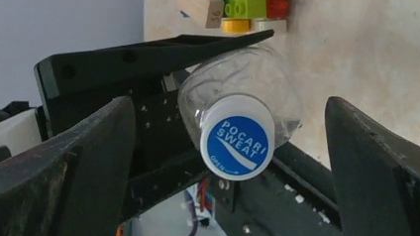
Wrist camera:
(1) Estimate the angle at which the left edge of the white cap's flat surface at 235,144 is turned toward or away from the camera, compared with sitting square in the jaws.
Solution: 1° away from the camera
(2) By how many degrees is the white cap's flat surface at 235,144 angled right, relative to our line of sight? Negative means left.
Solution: -2
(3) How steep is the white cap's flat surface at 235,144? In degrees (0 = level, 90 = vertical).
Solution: 59°
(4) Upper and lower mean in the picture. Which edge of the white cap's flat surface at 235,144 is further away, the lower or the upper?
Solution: the lower edge
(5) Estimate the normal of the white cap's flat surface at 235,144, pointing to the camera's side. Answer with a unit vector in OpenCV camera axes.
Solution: x=-0.09, y=0.27, z=-0.96
